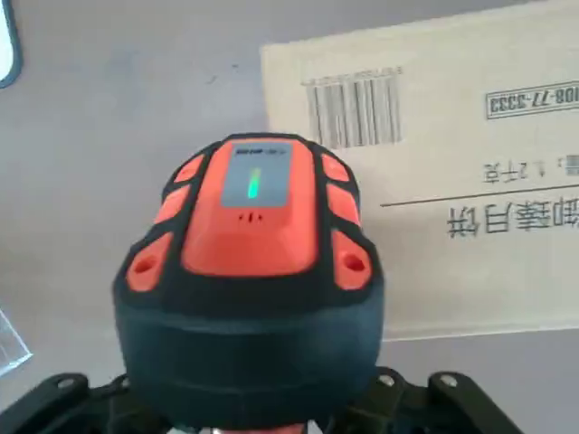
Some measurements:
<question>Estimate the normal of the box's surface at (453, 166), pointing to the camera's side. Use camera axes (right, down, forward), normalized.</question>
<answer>(-0.12, 0.16, -0.98)</answer>
